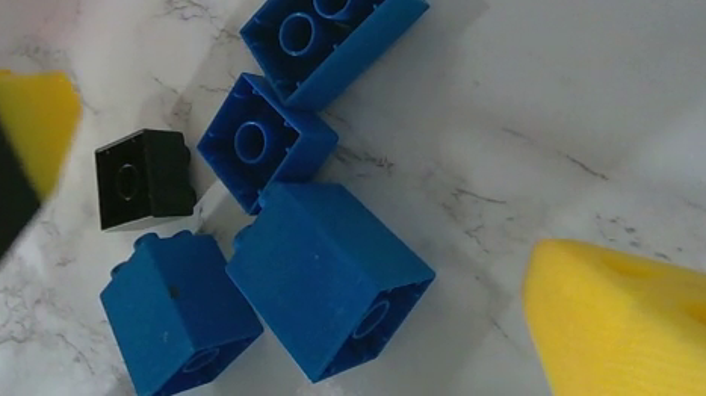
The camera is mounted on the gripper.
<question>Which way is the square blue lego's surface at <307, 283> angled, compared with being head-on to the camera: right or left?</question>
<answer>left</answer>
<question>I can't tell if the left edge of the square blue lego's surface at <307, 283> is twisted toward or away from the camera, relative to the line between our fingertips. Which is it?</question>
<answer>away from the camera</answer>
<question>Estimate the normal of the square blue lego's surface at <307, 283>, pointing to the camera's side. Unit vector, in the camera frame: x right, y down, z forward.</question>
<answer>(-0.50, 0.02, -0.87)</answer>
